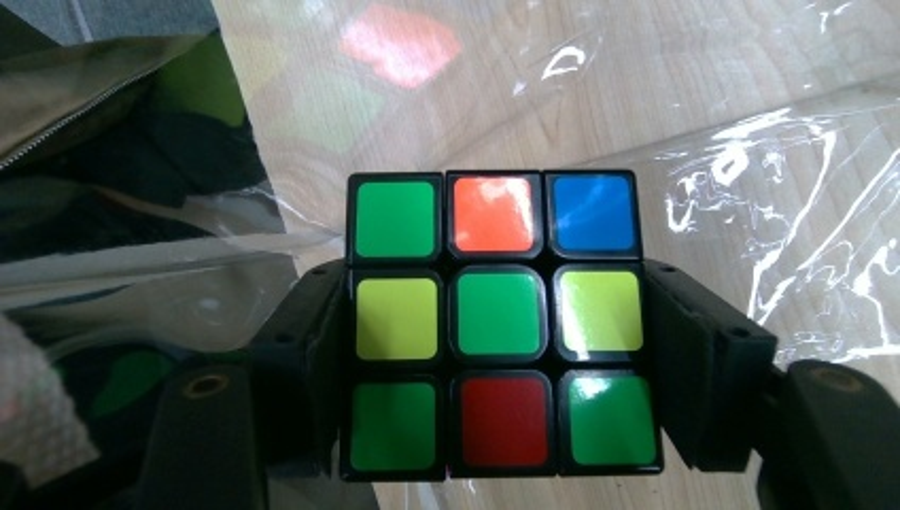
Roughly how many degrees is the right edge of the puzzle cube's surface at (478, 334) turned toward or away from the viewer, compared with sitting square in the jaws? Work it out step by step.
Normal (right, down, forward): [-0.01, -0.27, -0.96]
Line between the fingertips: [1.00, 0.01, 0.01]
Result: Toward by 1 degree

